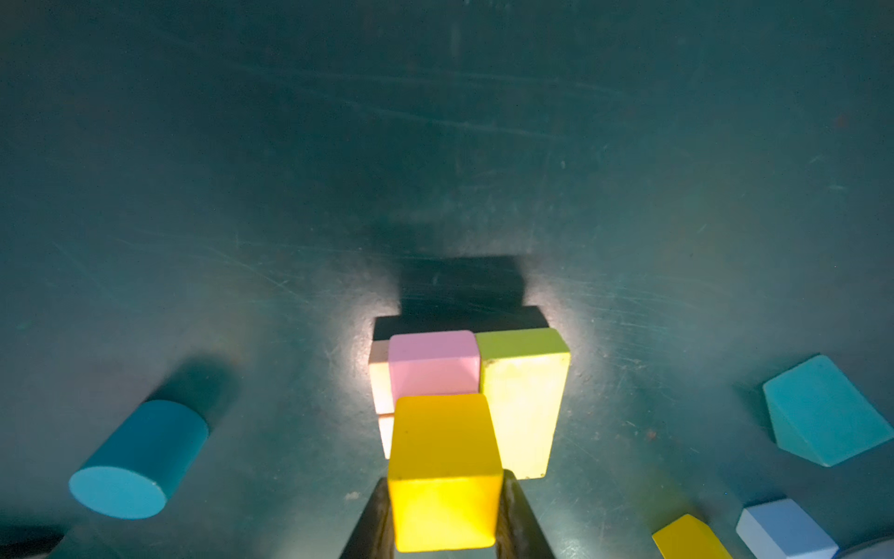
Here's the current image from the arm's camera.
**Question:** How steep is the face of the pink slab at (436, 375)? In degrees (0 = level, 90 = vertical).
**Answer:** 7 degrees

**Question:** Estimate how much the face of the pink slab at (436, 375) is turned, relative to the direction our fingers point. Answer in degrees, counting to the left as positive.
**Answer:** -2

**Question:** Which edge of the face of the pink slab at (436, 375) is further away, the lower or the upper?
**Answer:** Lower

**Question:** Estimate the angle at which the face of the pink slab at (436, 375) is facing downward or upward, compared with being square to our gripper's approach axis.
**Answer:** Up by 4 degrees

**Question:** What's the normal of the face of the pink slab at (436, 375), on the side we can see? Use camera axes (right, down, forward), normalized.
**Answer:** [0.07, 0.30, -0.95]

